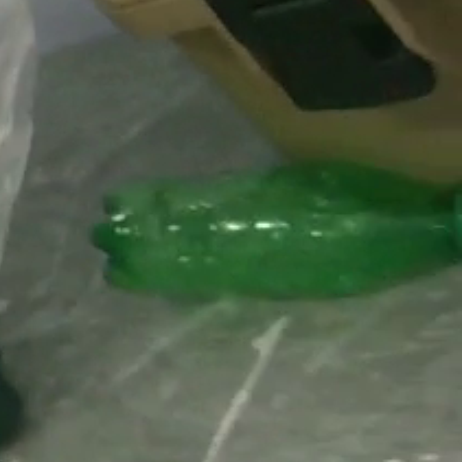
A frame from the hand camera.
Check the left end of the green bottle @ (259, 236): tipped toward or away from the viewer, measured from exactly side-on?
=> away
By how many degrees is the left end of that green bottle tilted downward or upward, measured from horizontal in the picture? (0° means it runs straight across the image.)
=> down by 3 degrees
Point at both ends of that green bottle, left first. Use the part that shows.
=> (93, 245) and (461, 224)
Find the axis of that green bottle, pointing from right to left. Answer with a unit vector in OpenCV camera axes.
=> (-0.95, 0.06, 0.30)
